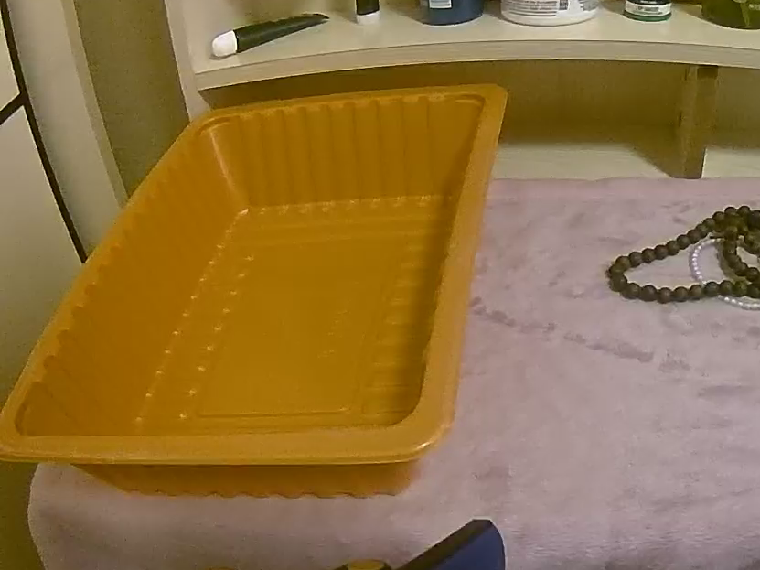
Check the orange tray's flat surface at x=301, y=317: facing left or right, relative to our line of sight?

left

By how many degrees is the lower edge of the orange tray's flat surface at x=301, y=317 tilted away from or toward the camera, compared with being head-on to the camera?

49° toward

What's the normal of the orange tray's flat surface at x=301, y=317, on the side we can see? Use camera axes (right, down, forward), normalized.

x=-0.20, y=-0.75, z=-0.63

